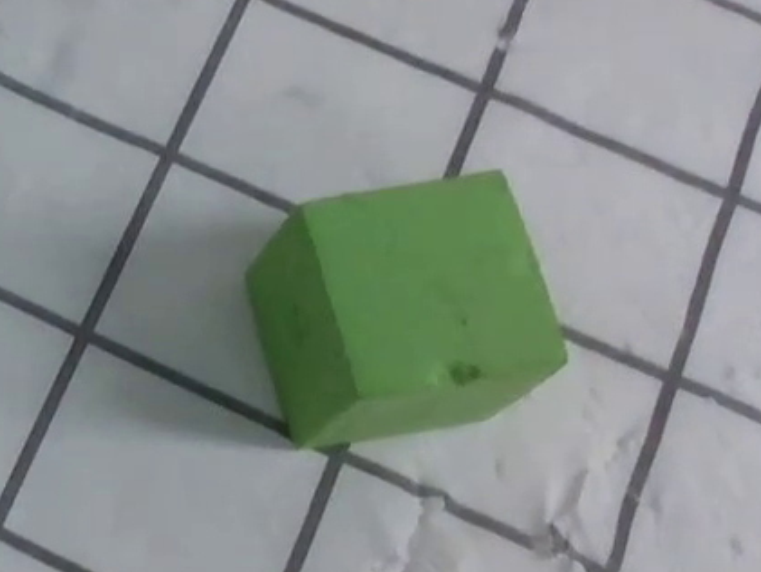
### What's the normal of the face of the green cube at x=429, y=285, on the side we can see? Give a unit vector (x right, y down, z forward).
x=0.30, y=-0.34, z=-0.89

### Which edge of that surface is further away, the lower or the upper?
upper

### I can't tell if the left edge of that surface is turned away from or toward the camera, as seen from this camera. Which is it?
toward

